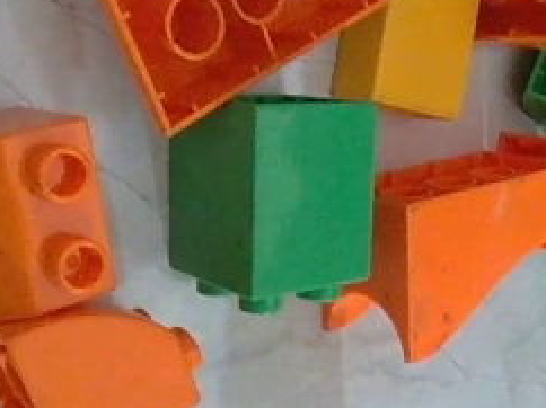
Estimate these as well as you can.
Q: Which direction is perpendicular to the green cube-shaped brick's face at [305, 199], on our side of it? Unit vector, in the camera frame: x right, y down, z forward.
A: x=0.58, y=0.15, z=-0.80
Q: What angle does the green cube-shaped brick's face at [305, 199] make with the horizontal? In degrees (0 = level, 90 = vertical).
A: 1 degree
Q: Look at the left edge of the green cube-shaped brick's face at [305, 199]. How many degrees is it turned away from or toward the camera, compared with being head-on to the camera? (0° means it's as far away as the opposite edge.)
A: toward the camera by 38 degrees
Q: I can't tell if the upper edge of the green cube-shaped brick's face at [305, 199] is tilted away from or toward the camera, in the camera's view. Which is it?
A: toward the camera
